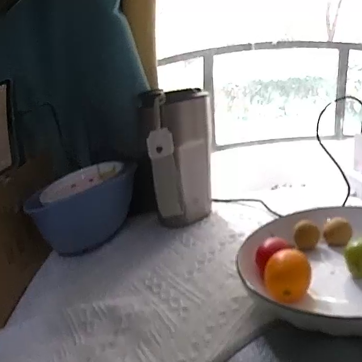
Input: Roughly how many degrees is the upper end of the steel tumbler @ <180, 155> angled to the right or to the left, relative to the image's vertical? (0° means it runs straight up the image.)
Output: left by 7°
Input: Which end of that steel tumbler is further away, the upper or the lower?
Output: lower
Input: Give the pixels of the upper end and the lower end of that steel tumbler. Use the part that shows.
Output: <175, 85> and <191, 224>
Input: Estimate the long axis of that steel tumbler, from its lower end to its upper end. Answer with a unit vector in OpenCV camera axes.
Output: (-0.20, -0.95, -0.26)
